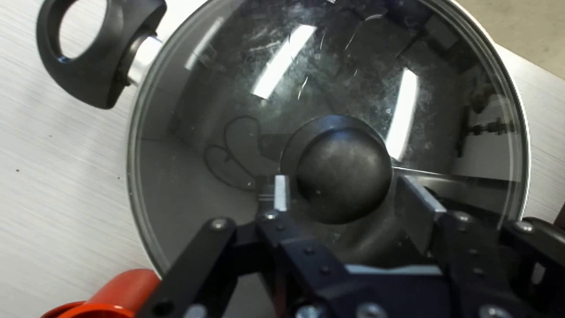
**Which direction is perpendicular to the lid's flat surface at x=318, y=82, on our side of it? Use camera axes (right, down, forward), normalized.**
[0.03, 0.13, -0.99]

